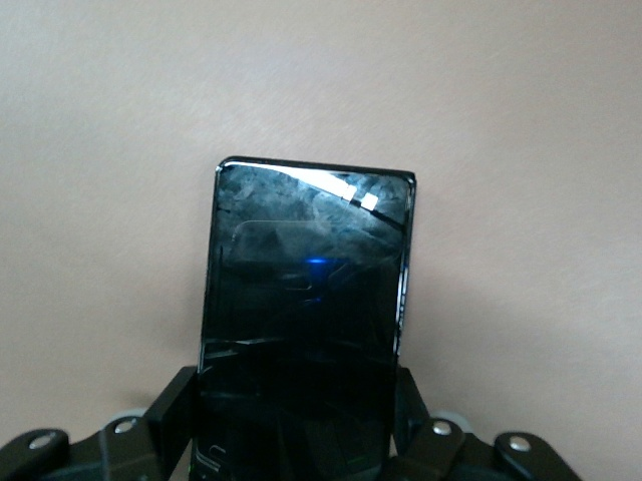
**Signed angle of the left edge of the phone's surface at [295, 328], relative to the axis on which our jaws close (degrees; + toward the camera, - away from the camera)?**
-1

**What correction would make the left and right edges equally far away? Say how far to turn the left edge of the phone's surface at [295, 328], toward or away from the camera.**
turn it toward the camera by 5°

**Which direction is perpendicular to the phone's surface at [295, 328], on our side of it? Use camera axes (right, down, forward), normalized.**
x=-0.02, y=0.01, z=-1.00

